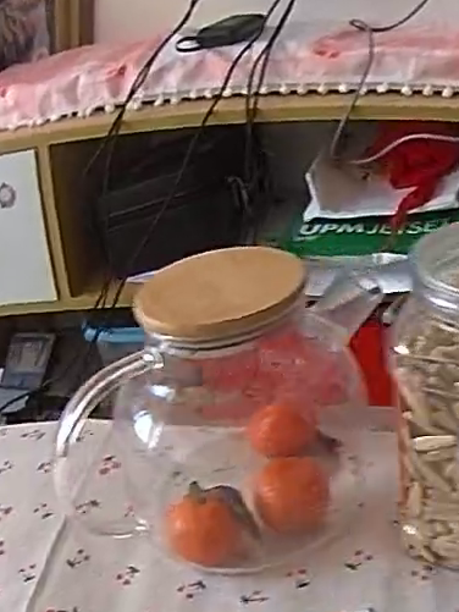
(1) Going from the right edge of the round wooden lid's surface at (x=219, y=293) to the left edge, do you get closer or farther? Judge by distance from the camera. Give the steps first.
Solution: Normal (right, down, forward): (-0.13, -0.87, -0.47)
Result: Farther.
